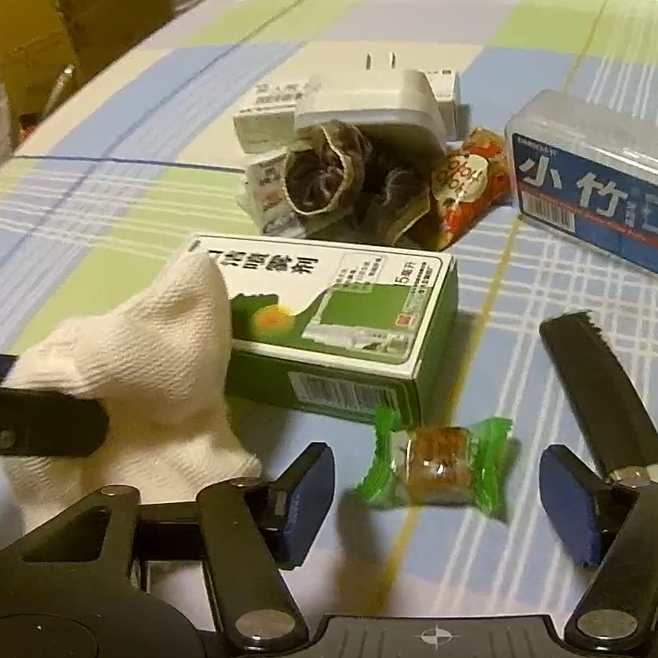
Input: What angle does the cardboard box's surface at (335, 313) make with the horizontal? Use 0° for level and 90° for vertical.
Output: 2°
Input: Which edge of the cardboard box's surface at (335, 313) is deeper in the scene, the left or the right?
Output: Left
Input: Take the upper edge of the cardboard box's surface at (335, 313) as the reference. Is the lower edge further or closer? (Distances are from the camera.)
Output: Closer
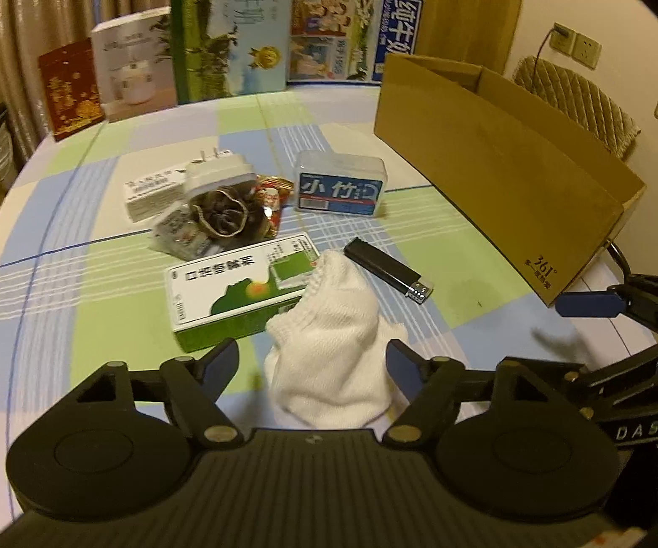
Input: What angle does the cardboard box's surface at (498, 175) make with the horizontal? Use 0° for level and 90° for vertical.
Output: 87°
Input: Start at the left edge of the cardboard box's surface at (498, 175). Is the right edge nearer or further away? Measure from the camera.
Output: Nearer
